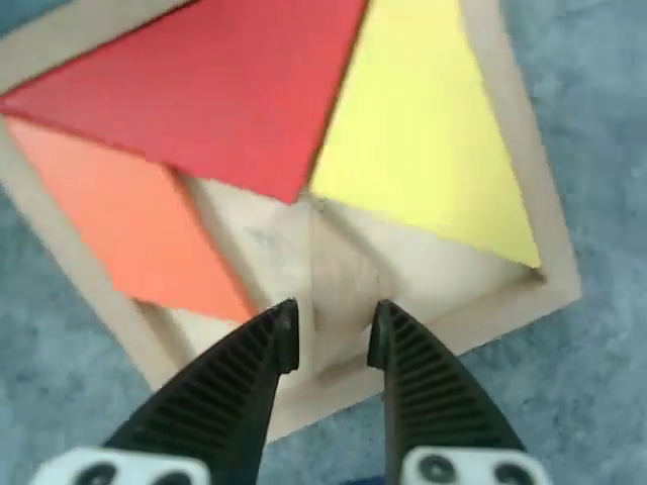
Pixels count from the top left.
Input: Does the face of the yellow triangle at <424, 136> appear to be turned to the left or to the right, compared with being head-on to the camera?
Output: To the right.
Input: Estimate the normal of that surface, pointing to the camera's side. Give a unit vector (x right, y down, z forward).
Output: x=0.12, y=0.30, z=-0.95
